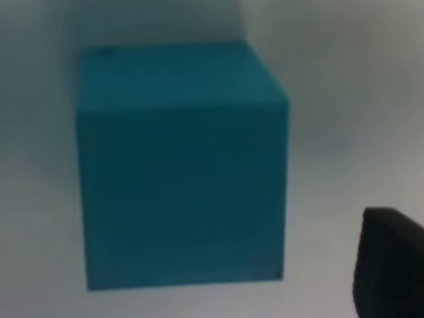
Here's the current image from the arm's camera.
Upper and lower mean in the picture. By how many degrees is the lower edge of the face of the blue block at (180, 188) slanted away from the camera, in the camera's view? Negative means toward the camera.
25
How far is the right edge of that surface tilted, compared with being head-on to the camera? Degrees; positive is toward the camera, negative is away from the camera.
-6
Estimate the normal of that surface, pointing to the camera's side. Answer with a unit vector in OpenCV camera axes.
x=0.14, y=0.38, z=-0.91
